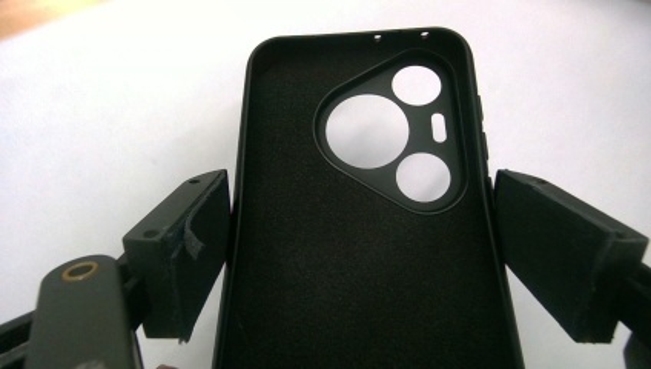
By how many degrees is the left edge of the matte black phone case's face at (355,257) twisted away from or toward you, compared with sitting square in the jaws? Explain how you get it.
Normal (right, down, forward): (-0.09, -0.33, -0.94)
Line between the fingertips: (1.00, 0.00, 0.00)
Result: Away by 5 deg.
